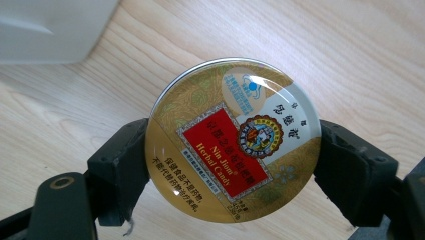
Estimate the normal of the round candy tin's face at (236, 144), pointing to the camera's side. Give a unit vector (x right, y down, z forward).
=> x=0.06, y=0.32, z=-0.95
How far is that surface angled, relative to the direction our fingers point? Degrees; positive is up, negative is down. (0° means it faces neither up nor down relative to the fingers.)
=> -1
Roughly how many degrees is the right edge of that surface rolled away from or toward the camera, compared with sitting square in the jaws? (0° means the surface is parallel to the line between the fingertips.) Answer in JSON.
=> {"direction": "away", "degrees": 3}
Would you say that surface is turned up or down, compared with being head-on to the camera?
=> Down
